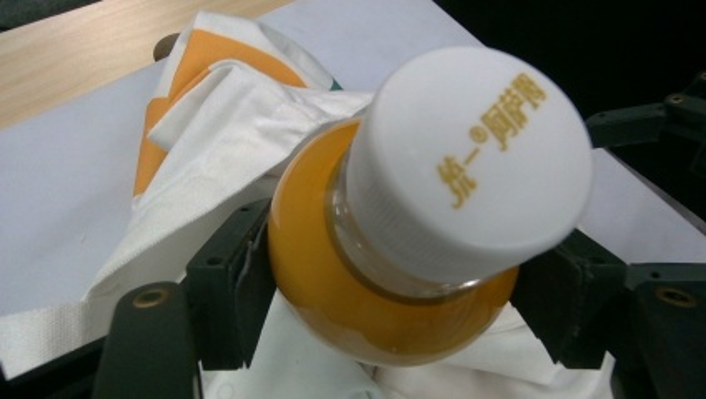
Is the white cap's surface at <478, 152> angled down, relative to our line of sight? nope
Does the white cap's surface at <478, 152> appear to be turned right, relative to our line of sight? yep
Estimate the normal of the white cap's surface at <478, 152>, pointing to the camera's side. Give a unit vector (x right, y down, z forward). x=0.13, y=-0.27, z=-0.95
